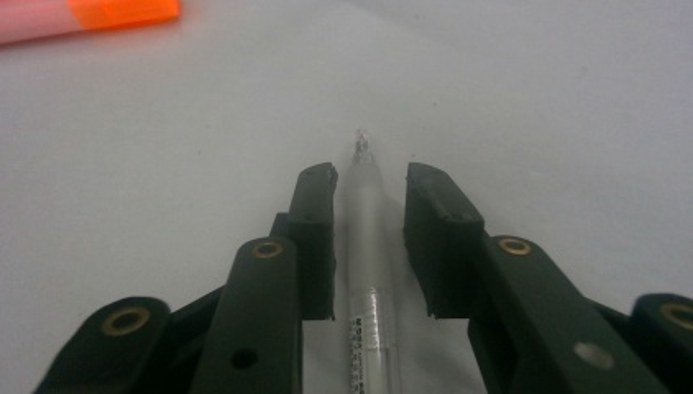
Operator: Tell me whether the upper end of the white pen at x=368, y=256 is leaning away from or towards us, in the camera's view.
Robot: Away from us
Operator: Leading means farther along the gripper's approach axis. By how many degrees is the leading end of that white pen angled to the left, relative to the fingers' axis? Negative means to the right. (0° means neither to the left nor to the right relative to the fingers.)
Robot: 1
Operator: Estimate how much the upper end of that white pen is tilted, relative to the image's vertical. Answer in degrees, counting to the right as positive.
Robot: -3
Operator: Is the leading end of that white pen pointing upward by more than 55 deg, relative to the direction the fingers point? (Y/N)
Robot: N
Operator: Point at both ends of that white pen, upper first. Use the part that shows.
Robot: x=362, y=133 and x=375, y=393
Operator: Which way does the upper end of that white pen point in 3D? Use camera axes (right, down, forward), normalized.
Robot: x=-0.01, y=-0.81, z=0.58
